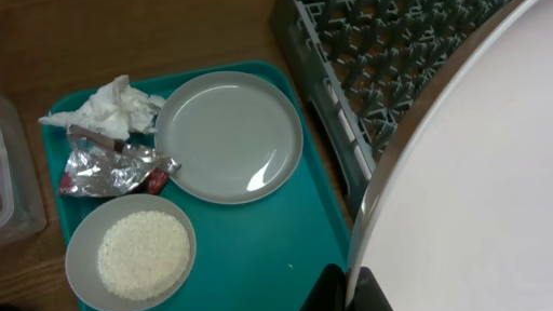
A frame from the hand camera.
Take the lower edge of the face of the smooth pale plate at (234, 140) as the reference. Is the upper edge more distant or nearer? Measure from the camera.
More distant.
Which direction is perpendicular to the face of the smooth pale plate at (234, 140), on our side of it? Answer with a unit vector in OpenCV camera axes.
x=0.10, y=-0.32, z=-0.94
